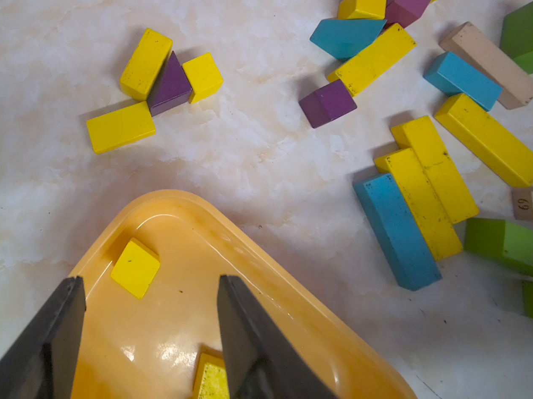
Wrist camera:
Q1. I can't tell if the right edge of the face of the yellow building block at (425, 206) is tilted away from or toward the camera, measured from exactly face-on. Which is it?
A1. away from the camera

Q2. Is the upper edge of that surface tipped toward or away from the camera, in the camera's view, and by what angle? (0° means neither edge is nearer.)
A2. away from the camera by 4°

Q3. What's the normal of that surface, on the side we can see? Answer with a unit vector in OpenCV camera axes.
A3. (0.38, -0.03, -0.92)

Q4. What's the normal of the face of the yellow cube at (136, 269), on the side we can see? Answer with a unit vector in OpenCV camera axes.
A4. (0.39, -0.02, -0.92)

